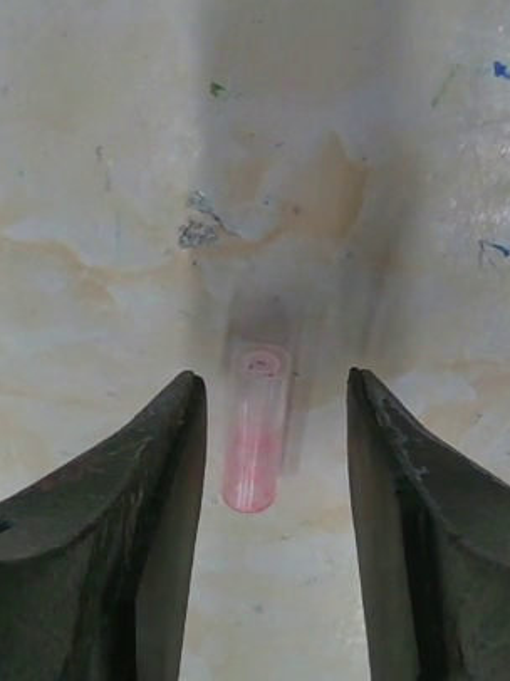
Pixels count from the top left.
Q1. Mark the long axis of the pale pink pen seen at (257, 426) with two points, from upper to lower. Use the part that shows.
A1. (263, 344) and (250, 513)

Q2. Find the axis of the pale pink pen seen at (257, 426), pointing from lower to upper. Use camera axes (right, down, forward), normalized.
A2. [0.07, -0.93, -0.36]

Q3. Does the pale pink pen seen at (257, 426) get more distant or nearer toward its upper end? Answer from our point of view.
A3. nearer

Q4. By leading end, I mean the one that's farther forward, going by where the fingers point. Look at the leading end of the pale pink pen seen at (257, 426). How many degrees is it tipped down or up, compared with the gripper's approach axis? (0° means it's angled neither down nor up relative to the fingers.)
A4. up by 56 degrees

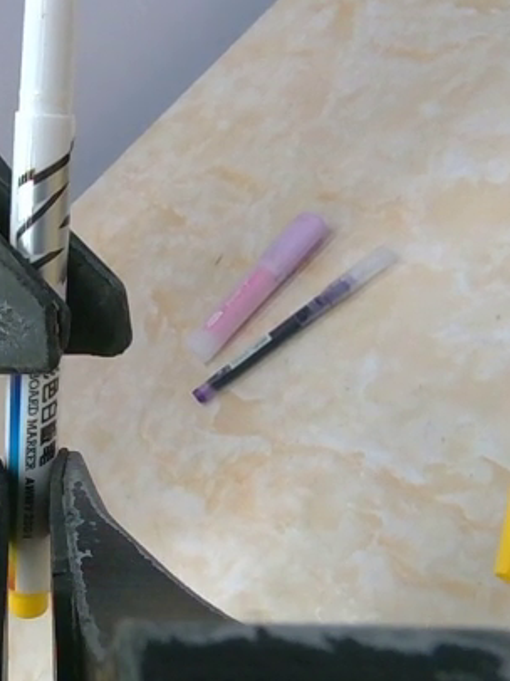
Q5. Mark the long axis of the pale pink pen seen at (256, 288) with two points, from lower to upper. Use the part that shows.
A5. (195, 355) and (319, 217)

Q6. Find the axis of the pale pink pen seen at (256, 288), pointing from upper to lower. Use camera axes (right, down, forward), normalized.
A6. [-0.65, 0.75, -0.13]

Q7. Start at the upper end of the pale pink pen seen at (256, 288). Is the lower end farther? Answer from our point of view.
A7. no

